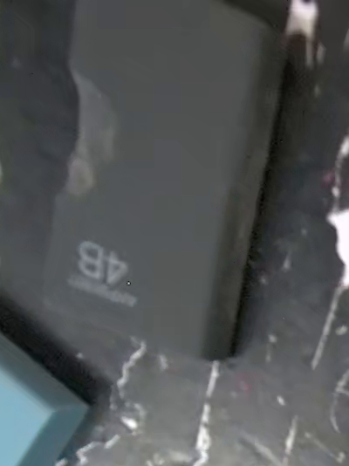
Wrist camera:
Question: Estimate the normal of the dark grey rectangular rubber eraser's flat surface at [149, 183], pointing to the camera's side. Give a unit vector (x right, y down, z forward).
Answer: [-0.45, -0.13, -0.88]

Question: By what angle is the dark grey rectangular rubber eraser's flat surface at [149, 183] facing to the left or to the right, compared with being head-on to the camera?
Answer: 29 degrees left.

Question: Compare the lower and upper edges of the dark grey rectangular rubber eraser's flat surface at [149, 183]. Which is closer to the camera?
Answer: Lower.

